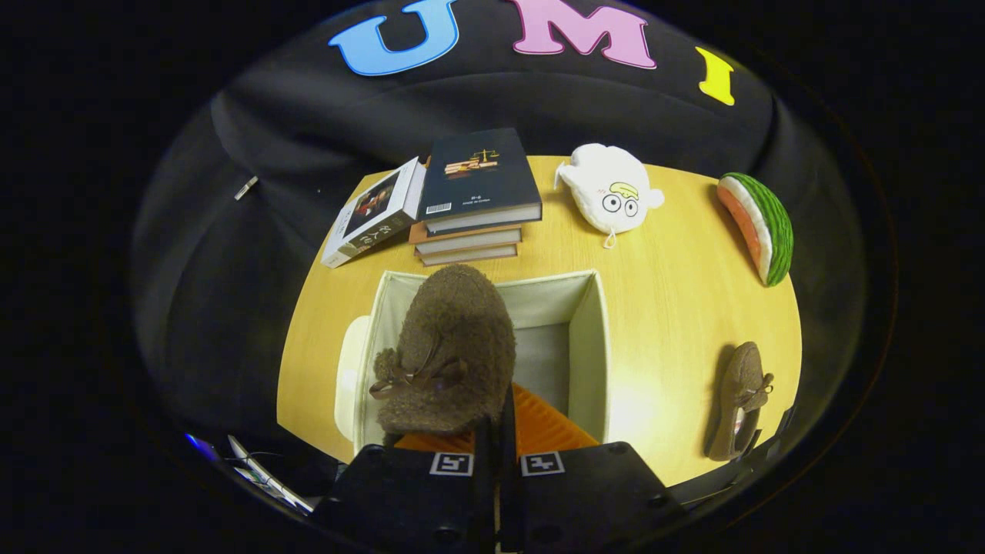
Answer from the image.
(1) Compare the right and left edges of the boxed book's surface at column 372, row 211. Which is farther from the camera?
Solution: the left edge
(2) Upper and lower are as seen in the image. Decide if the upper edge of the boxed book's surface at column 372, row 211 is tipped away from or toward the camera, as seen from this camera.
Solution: away from the camera
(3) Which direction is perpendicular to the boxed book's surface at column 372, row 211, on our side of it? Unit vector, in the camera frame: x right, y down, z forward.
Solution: x=-0.47, y=-0.38, z=-0.80
